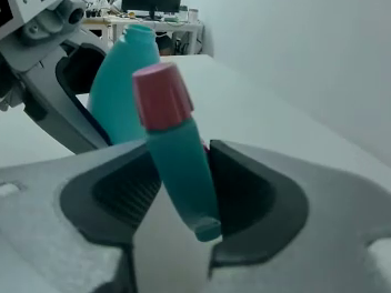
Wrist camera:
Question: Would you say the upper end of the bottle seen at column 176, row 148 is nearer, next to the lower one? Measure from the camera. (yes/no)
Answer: yes

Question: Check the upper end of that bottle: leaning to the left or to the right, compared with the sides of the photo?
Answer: to the left

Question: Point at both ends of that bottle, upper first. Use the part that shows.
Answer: column 151, row 65 and column 211, row 239

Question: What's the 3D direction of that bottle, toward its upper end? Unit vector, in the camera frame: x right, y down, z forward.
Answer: (-0.25, -0.82, -0.52)

